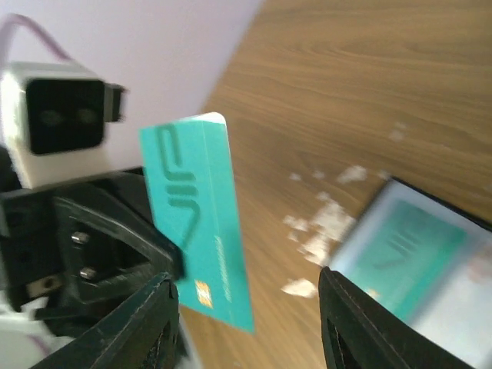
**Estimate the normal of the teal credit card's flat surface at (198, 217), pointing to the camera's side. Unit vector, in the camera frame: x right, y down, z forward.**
x=-0.60, y=0.21, z=-0.77

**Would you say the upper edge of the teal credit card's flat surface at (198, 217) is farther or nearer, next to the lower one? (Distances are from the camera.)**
Nearer.

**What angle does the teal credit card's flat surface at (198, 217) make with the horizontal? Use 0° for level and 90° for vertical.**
36°.

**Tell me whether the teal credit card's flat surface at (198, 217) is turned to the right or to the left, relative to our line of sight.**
To the left.

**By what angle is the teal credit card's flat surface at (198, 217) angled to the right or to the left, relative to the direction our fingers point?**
To the left by 37°.

